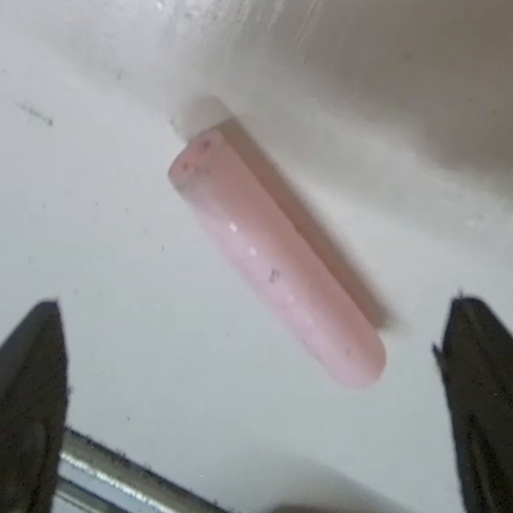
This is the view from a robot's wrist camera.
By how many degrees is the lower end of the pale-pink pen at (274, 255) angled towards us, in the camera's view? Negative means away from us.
-29
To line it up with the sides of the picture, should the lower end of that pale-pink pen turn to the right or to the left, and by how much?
Turn it left by 37 deg.
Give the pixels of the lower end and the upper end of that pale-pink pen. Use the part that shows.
(371, 386) and (189, 141)
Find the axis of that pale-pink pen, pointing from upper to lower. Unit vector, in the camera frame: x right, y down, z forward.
(0.59, 0.68, 0.45)
